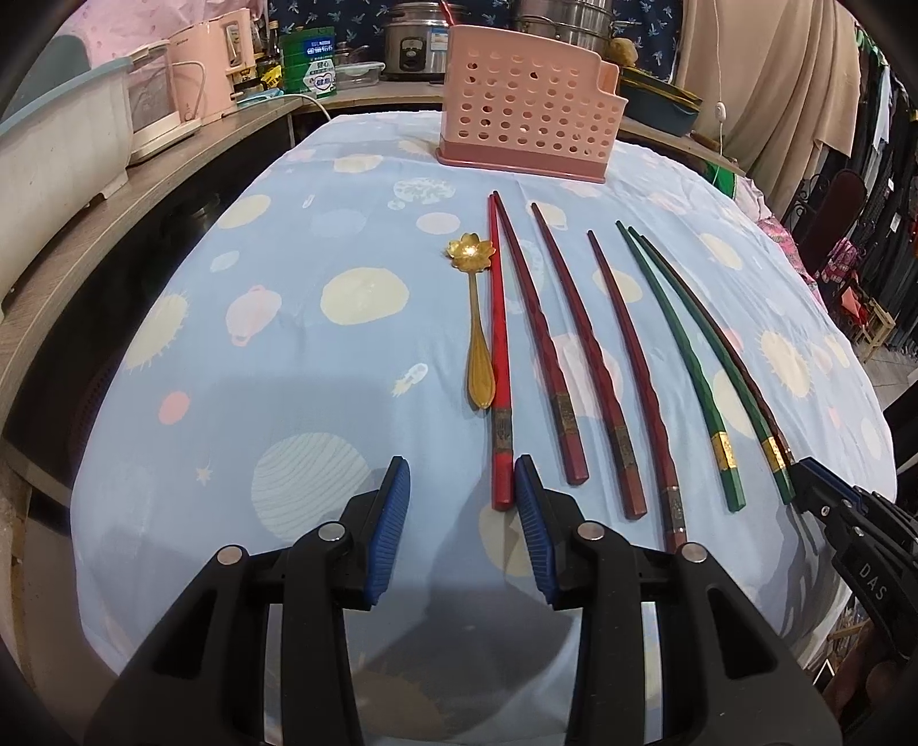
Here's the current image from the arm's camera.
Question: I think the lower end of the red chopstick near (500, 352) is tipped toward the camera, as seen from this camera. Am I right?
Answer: yep

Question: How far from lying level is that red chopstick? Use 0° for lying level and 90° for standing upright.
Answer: 0 degrees

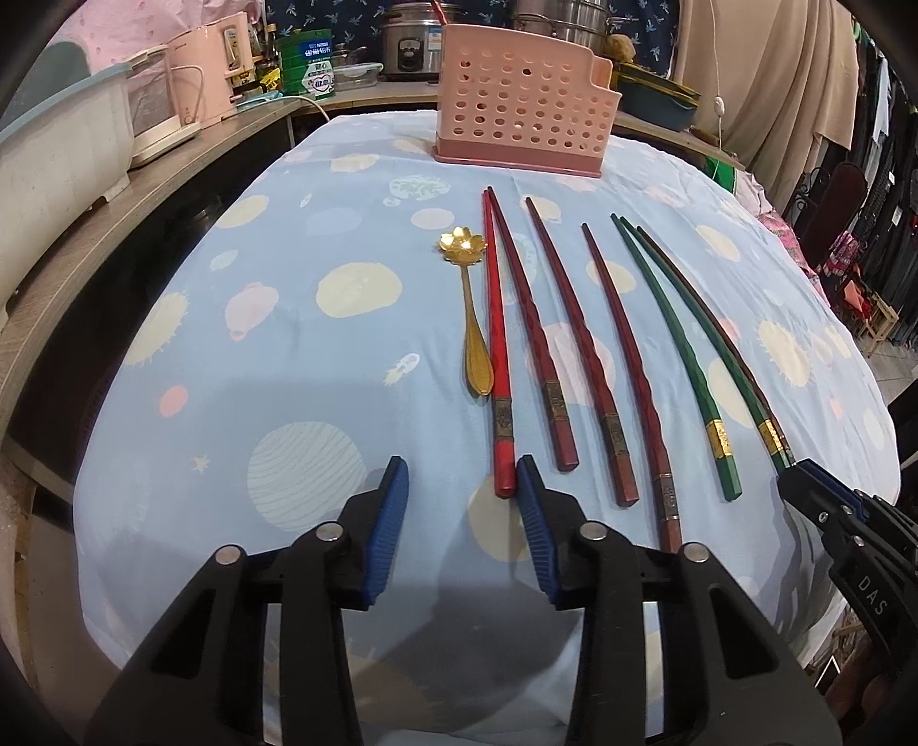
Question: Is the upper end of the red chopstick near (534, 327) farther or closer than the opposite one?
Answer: farther

